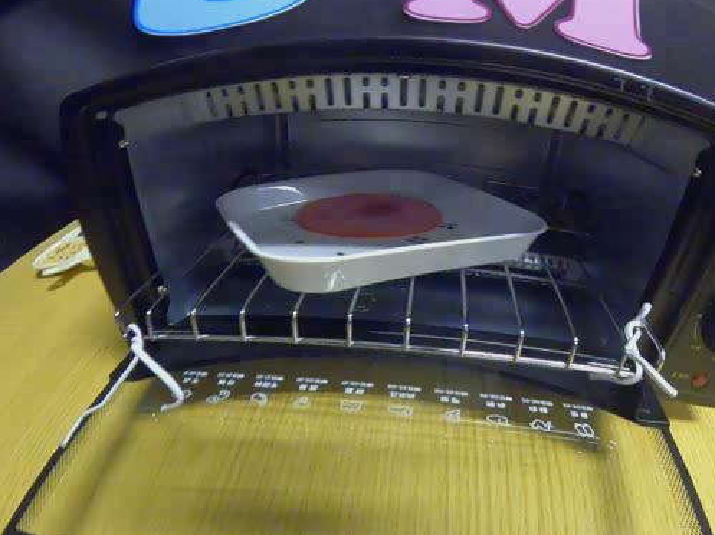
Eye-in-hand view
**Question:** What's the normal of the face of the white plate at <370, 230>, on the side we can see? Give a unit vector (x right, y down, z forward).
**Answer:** (0.00, -0.88, -0.48)

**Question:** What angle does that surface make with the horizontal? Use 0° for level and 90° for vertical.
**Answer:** 3 degrees

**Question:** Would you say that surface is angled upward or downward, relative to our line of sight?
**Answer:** up

